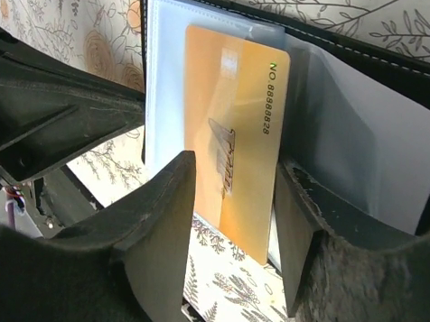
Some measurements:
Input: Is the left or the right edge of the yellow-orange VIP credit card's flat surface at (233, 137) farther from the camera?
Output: Left.
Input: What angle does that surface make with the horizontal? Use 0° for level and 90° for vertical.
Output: 2 deg.
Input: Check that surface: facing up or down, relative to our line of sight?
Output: Down.
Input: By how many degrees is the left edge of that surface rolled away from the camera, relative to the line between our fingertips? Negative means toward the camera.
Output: 42
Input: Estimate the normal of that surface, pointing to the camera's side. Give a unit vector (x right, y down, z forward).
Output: [-0.71, 0.31, -0.64]
